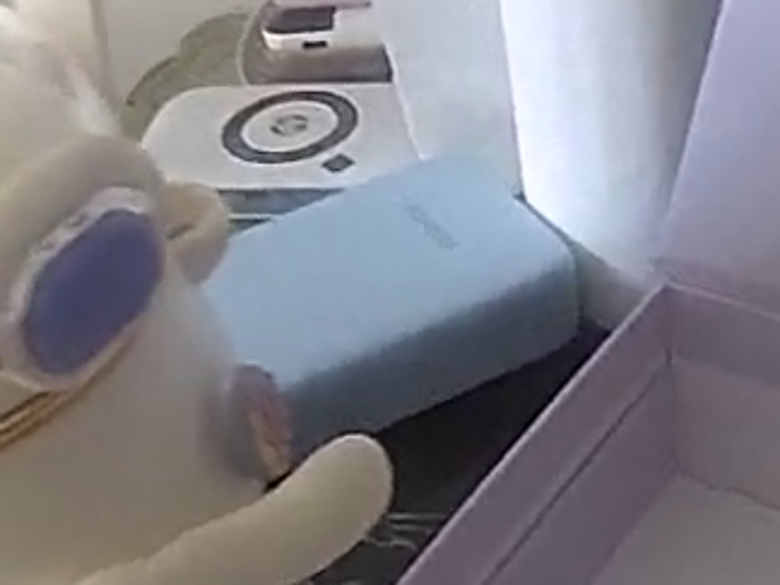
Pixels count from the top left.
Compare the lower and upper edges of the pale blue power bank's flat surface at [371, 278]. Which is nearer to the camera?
Lower.
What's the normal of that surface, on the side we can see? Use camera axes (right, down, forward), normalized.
(-0.12, -0.78, -0.62)
